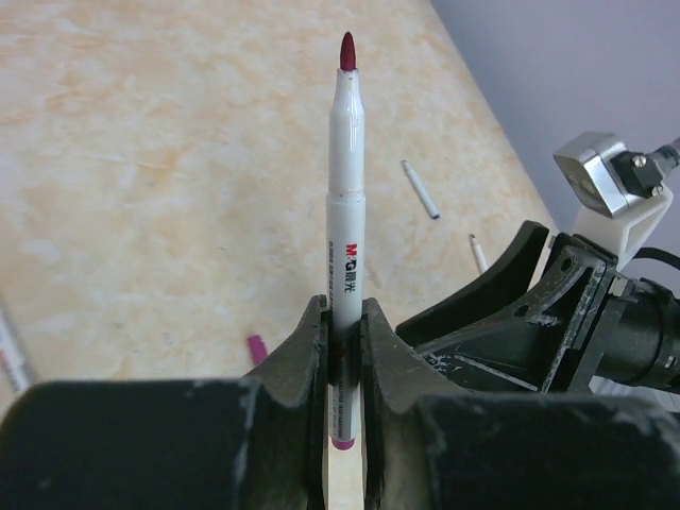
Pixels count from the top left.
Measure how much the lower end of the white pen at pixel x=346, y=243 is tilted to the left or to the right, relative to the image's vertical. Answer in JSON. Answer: {"direction": "left", "degrees": 1}
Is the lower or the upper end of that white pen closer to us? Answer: The upper end.
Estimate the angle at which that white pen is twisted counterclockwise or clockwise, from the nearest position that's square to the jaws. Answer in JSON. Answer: {"direction": "CW", "degrees": 1}
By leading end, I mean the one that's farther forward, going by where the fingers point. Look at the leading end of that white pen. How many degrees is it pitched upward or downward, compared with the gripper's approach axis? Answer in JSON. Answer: {"direction": "up", "degrees": 70}
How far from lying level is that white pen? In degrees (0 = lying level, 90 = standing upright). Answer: 42 degrees.
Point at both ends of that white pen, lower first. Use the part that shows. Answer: x=343, y=448 and x=348, y=32
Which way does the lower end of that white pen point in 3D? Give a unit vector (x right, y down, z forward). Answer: x=0.00, y=0.86, z=0.50
